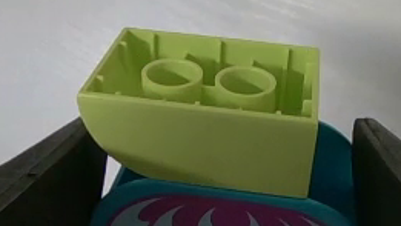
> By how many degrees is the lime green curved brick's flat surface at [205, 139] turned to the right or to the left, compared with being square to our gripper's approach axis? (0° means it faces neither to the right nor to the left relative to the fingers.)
9° left.
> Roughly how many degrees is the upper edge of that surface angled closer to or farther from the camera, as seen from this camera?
42° closer.
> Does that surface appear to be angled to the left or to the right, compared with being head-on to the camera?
Left.
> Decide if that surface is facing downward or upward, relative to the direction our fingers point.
Up.
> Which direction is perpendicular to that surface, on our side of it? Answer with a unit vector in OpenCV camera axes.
[-0.23, 0.62, -0.75]
